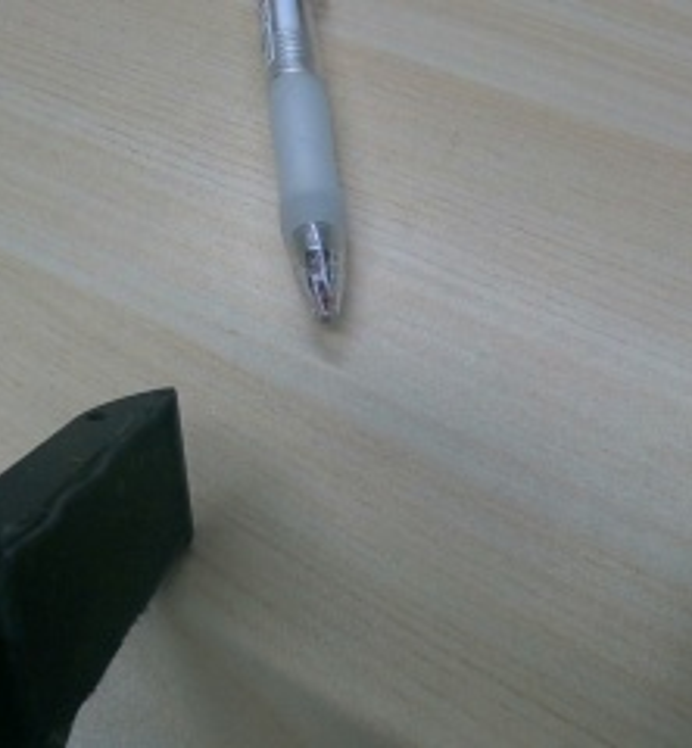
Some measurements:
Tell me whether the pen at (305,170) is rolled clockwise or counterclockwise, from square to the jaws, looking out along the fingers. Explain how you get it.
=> Ends: upper (282,0); lower (326,320)
Axis, lower to upper (right, down, forward): [-0.13, -0.90, 0.41]
Fingers: [0.12, -0.31, 0.94]
Result: counterclockwise
